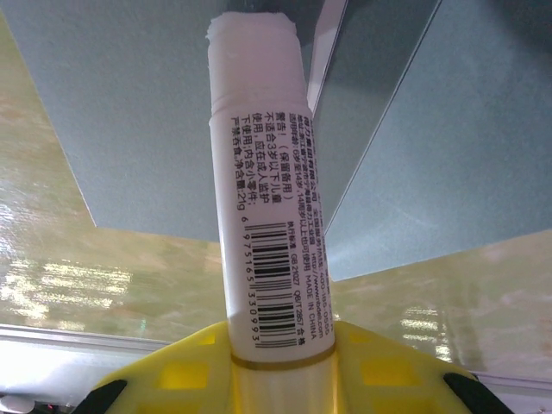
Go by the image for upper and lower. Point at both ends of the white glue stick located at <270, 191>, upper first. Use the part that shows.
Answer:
<252, 11> and <287, 363>
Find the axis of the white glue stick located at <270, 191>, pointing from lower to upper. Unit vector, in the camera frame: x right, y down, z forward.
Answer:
(-0.10, -0.99, 0.03)
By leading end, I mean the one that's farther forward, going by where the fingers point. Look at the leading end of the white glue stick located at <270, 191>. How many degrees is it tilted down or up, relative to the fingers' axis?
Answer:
64 deg up
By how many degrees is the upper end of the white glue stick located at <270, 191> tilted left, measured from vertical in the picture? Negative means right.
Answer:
6
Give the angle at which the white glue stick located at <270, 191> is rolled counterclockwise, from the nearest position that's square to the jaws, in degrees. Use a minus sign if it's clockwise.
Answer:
5
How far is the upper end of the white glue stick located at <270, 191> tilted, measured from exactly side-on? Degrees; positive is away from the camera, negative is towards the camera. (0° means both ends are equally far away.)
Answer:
5
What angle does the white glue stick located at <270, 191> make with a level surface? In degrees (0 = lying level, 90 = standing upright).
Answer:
52 deg
